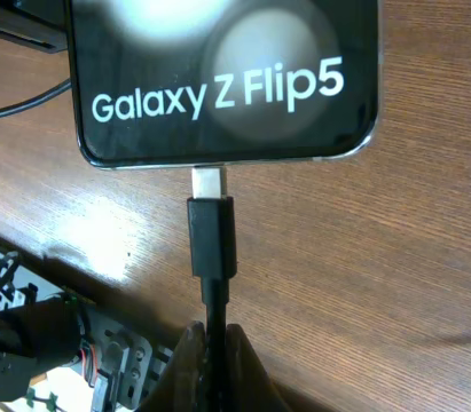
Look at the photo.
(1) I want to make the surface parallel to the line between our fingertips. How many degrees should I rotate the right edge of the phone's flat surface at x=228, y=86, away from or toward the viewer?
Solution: turn it away from the viewer by 22 degrees
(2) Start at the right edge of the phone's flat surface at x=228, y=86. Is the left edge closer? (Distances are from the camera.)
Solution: no
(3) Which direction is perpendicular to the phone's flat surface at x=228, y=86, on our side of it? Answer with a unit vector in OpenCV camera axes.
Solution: [-0.35, 0.16, -0.92]
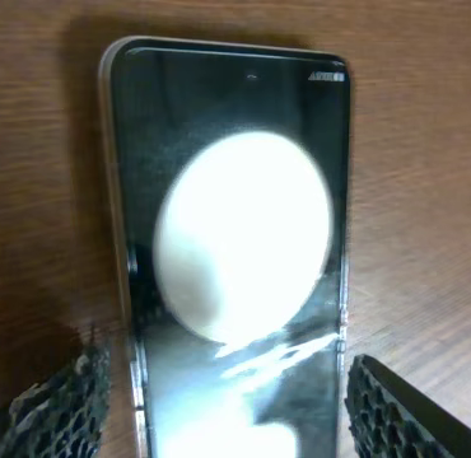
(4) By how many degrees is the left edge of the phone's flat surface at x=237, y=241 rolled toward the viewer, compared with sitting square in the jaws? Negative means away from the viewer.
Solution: 33
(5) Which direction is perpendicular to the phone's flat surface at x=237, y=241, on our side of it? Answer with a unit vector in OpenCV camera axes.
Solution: [0.55, 0.19, -0.82]
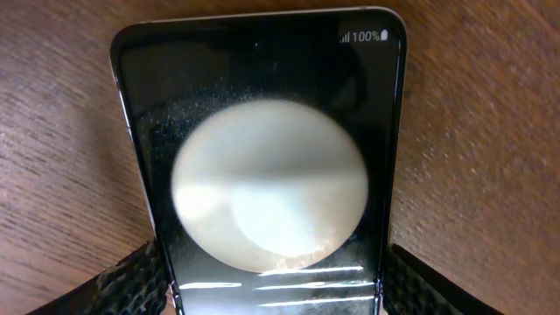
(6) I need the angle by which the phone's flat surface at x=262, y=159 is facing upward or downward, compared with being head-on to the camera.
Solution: down by 16 degrees
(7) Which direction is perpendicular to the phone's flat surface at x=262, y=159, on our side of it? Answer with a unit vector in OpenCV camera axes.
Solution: [0.01, 0.28, -0.96]
